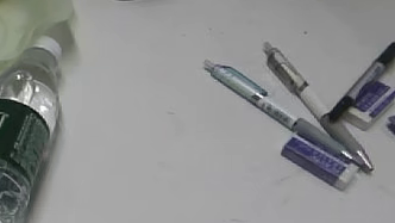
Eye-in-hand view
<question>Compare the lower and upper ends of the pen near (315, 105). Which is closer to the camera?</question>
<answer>lower</answer>
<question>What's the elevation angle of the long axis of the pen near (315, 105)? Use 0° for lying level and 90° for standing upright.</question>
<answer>1°</answer>
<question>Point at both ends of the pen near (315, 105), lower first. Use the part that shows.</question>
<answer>(372, 170) and (262, 45)</answer>
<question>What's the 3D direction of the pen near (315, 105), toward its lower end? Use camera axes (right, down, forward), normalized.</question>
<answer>[0.45, 0.69, -0.57]</answer>
